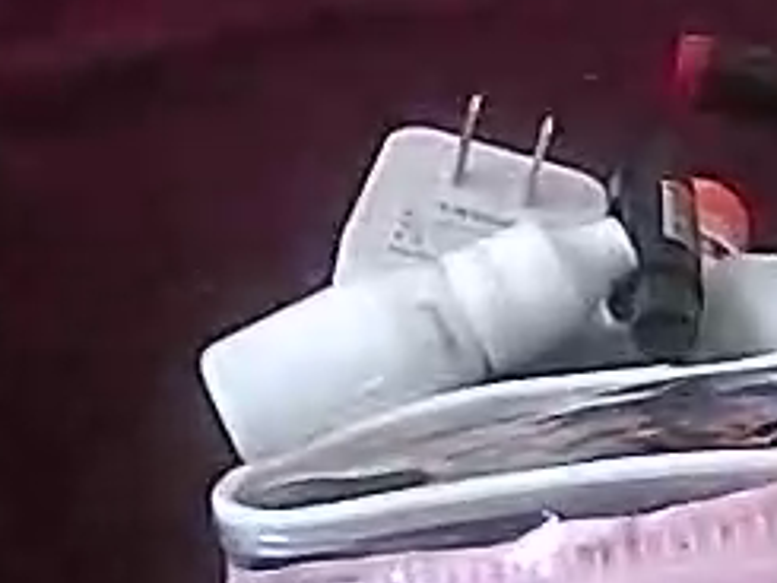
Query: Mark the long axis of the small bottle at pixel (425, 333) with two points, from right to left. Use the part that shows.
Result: (638, 262) and (213, 407)
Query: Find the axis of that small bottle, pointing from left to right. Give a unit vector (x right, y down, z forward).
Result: x=0.94, y=-0.32, z=0.14
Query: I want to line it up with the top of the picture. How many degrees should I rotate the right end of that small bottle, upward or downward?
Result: Turn it downward by 19 degrees.
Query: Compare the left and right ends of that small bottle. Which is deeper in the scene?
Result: The right end.
